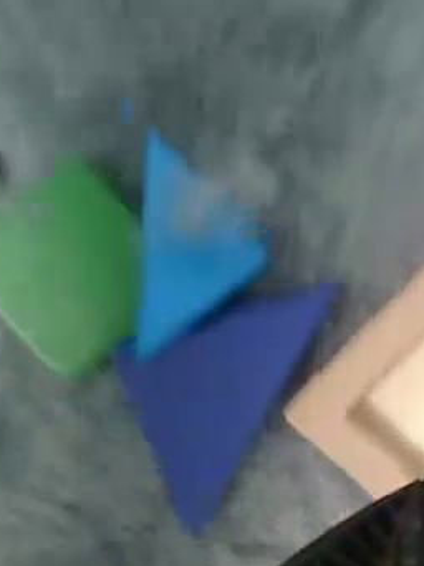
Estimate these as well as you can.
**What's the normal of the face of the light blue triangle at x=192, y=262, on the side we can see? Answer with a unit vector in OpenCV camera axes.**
x=-0.02, y=-0.13, z=-0.99

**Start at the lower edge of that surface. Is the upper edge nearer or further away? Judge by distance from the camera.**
Further away

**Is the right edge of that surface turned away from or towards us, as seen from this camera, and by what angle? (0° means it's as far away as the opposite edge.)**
3° towards

